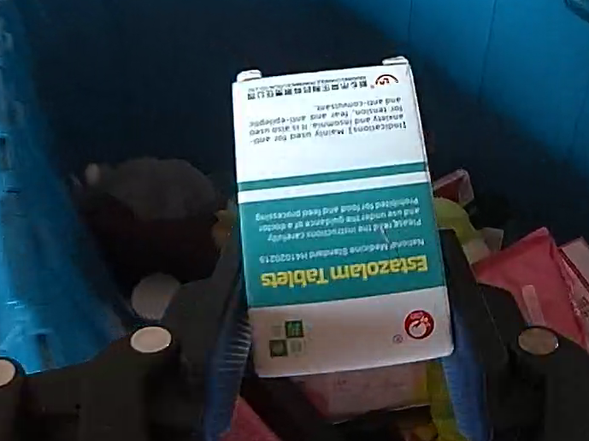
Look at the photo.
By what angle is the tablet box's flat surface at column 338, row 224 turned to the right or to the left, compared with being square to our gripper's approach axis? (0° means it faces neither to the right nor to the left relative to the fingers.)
1° to the left
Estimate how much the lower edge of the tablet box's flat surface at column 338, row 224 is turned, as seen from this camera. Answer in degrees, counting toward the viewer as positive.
3
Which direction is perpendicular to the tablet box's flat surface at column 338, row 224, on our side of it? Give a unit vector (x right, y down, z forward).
x=-0.08, y=-0.07, z=-0.99
